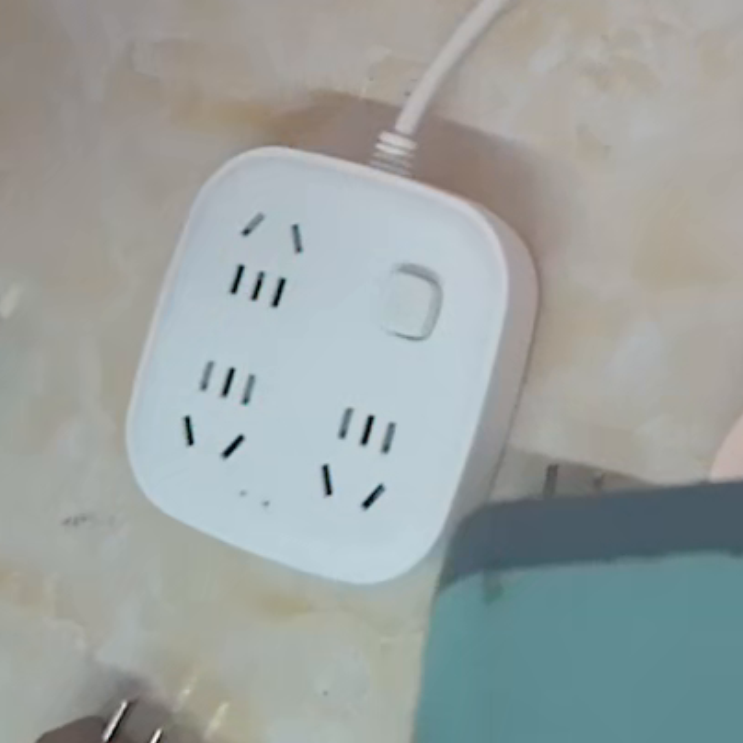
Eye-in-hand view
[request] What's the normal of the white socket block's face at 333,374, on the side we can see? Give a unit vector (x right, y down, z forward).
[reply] [-0.42, -0.04, -0.91]
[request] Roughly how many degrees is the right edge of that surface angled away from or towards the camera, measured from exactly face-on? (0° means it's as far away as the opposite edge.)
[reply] towards by 26 deg
